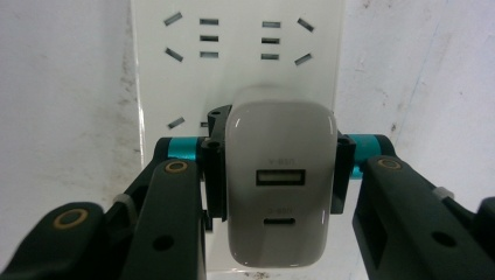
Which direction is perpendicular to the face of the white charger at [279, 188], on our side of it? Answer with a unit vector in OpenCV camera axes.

[0.00, 0.25, -0.97]

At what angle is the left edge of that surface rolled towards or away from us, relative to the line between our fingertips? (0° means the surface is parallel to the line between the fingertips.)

0 degrees

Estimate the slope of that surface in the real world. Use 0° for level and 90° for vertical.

4 degrees

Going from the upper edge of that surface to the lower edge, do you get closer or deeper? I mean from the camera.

deeper

